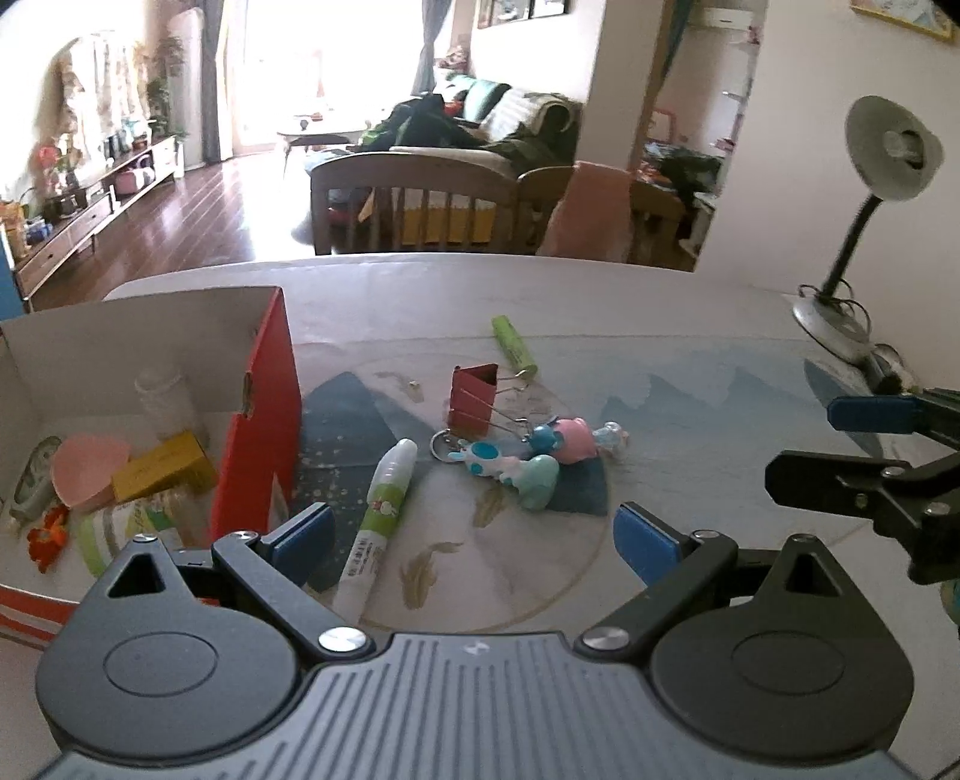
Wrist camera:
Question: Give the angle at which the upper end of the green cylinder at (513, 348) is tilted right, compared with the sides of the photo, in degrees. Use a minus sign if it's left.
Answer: -30

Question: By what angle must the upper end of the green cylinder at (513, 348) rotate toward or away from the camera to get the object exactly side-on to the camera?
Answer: Turn it toward the camera by 46 degrees

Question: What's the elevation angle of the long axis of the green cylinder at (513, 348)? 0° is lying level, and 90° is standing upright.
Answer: 0 degrees

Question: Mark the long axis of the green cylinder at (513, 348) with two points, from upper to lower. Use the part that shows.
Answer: (495, 316) and (532, 380)

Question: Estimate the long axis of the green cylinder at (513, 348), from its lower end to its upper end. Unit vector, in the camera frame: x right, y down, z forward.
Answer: x=-0.30, y=-0.67, z=0.68

